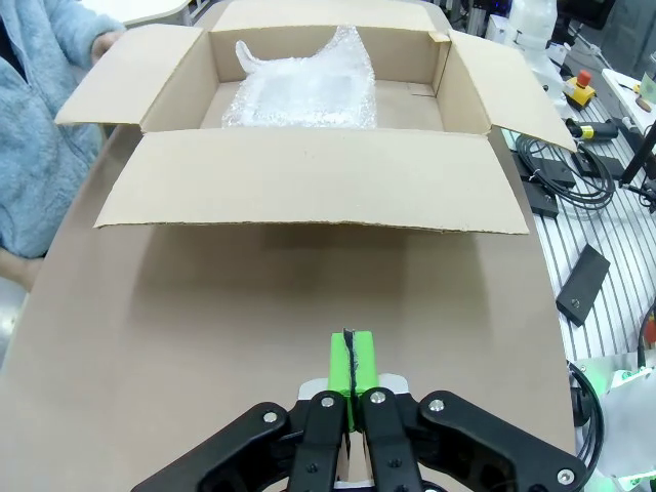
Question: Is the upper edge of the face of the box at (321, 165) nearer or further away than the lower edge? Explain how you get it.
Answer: Normal (right, down, forward): x=0.00, y=-0.58, z=-0.81
Result: Further away

